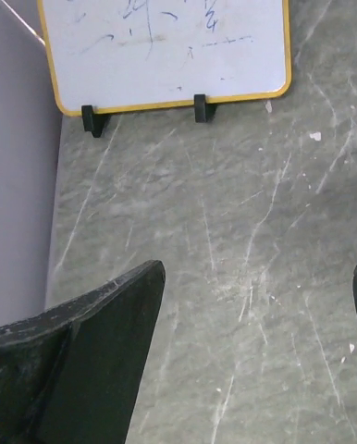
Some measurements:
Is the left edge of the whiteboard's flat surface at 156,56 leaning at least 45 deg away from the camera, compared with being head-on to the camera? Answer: No.
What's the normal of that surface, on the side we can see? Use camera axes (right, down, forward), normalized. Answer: (-0.40, 0.24, -0.89)
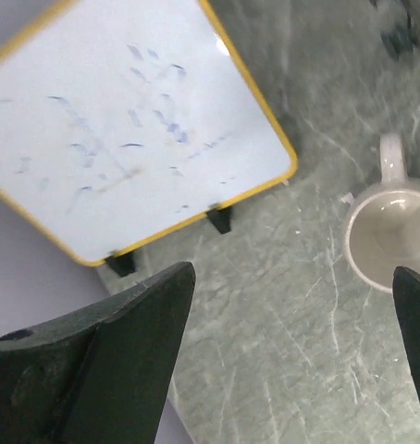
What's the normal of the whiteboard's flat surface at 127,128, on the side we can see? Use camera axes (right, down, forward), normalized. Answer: (-0.22, 0.59, -0.78)
